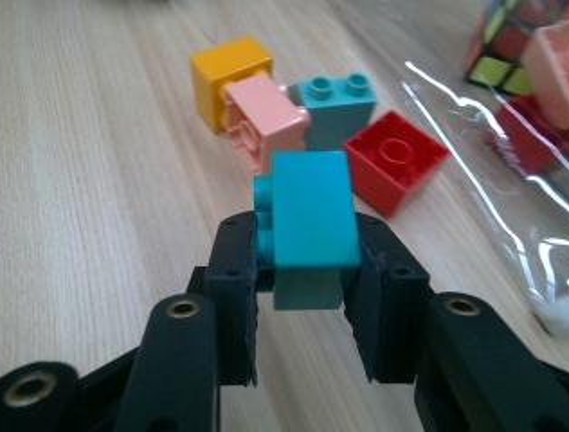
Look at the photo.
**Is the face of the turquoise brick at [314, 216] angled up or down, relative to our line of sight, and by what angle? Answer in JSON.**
{"direction": "up", "degrees": 28}

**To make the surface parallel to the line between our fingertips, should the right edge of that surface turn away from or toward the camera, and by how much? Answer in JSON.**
{"turn": "away", "degrees": 1}

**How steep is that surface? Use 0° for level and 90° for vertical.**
6°

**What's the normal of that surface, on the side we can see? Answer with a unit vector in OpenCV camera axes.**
(0.03, -0.46, -0.89)

